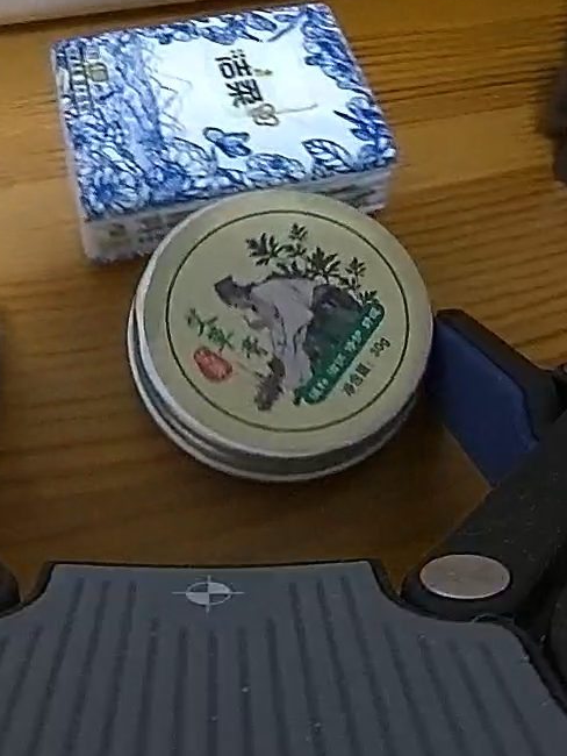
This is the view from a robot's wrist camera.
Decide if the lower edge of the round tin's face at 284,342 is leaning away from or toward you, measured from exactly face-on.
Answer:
Toward
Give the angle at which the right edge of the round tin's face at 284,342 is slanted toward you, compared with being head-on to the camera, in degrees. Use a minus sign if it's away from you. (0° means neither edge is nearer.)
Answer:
-7
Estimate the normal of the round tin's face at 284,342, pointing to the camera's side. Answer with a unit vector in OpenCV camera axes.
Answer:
(0.12, -0.27, -0.95)
